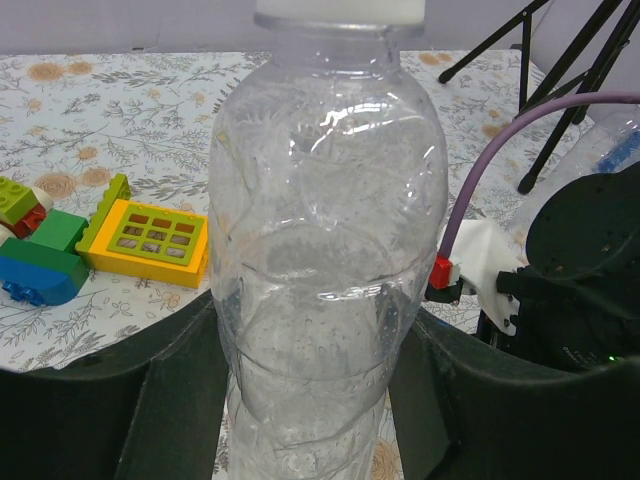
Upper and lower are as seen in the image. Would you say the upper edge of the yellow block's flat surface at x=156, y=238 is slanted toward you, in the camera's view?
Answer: no
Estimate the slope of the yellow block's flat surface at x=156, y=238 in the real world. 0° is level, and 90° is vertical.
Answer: 2°
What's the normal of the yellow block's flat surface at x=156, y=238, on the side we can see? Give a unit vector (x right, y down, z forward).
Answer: (0.20, -0.55, -0.81)
